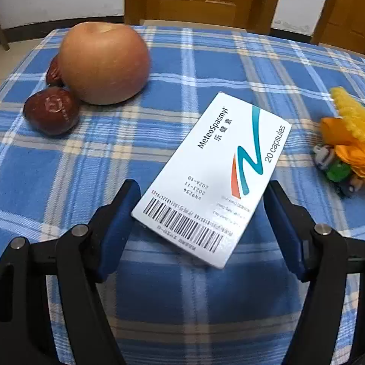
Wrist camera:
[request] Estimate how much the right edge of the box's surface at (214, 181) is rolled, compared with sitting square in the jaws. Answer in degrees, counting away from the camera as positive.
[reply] 1
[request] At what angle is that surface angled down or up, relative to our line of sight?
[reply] up by 20 degrees
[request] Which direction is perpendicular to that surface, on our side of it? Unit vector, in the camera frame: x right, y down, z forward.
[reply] [-0.05, -0.34, -0.94]
